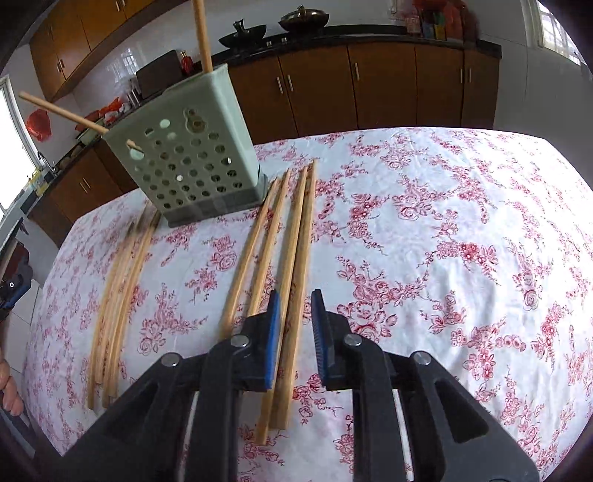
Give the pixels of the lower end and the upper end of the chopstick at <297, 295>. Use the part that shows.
<278, 428> and <314, 160>

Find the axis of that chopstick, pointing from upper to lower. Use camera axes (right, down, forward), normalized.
[-0.12, 0.78, -0.61]

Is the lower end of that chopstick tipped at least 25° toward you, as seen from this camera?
yes

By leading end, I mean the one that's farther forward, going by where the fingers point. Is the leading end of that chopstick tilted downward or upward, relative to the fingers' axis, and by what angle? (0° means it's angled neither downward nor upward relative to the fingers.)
38° upward

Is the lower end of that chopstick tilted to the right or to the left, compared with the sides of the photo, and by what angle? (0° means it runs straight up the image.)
8° to the left

